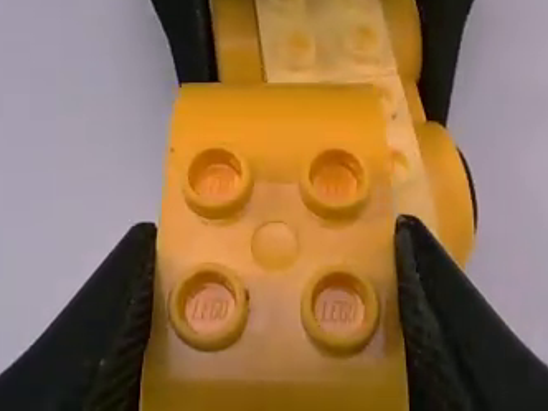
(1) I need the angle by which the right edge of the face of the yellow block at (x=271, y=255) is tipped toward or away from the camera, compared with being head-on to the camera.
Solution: away by 1 degree
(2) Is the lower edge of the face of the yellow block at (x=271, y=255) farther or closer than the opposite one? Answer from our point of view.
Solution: closer
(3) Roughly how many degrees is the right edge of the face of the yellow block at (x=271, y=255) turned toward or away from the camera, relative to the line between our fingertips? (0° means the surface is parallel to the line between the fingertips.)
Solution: away by 1 degree
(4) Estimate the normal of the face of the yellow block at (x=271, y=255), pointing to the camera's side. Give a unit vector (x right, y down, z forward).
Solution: (0.02, -0.33, -0.95)
